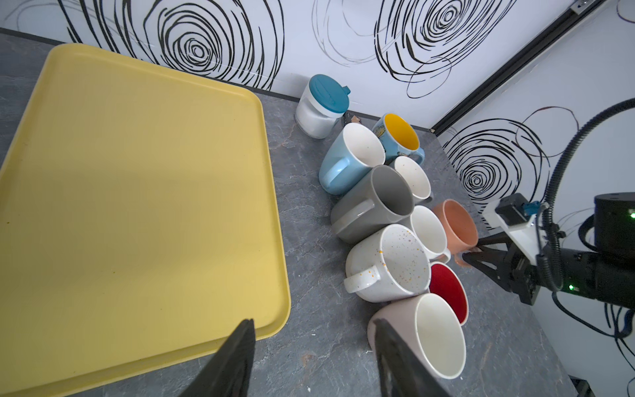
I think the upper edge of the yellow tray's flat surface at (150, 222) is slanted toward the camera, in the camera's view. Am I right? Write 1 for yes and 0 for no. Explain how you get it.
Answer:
Normal (right, down, forward): x=0.47, y=-0.46, z=-0.75
Result: 0
